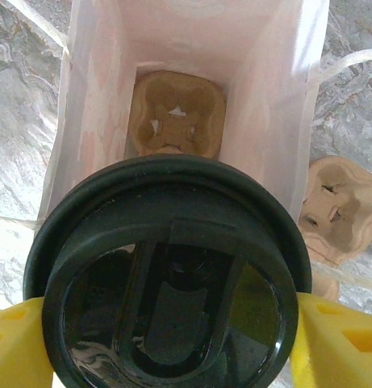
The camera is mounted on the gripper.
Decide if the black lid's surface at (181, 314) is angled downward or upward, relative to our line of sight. Down.
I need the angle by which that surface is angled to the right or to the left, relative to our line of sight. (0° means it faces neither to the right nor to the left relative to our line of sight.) 5 degrees right.
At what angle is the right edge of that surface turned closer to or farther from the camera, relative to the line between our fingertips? 2 degrees farther.
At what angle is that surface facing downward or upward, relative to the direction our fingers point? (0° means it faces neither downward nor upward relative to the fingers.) 7 degrees up.
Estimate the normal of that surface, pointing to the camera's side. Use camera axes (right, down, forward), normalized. (0.09, 0.31, -0.95)
